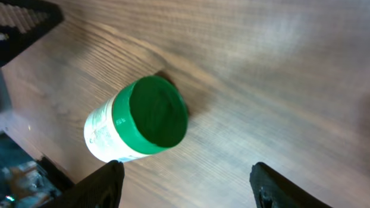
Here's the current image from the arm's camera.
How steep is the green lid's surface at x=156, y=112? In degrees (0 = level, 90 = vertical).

86 degrees

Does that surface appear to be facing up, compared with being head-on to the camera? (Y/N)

Y

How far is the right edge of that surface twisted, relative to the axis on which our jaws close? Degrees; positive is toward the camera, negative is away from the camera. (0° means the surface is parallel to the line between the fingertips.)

-45

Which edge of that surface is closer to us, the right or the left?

the left edge

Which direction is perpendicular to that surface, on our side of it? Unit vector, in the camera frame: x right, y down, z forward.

(0.70, -0.27, -0.66)

